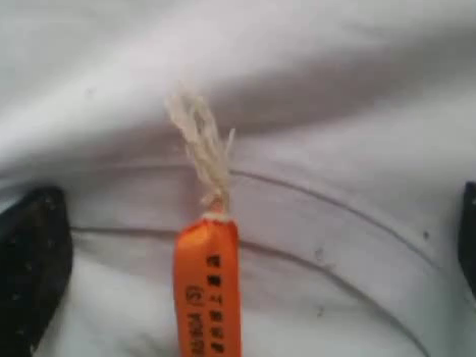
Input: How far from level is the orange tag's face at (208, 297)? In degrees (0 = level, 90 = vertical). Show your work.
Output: Normal (right, down, forward): (-0.04, 0.34, -0.94)
Up: (0.06, 0.30, -0.95)
Result: 6 degrees.
